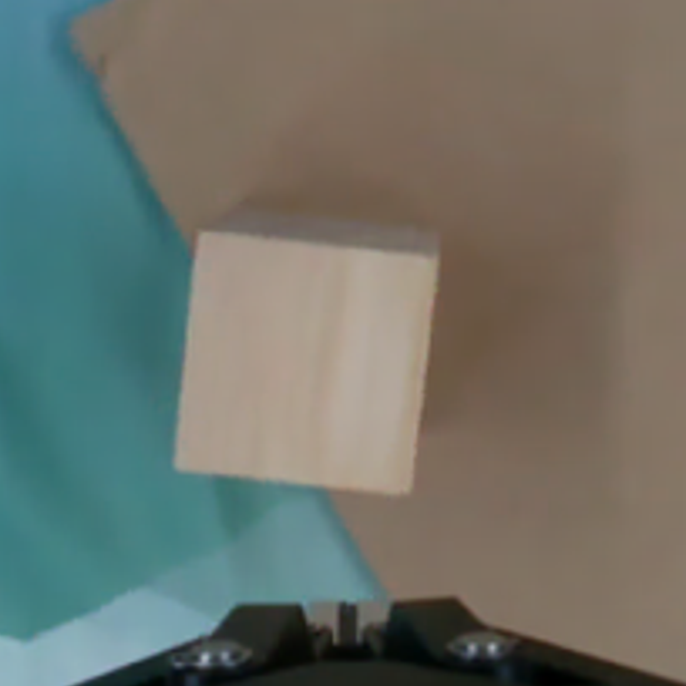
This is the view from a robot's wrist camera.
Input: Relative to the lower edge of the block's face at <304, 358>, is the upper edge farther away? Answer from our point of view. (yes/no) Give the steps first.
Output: Normal (right, down, forward): (-0.06, 0.17, -0.98)
Result: no
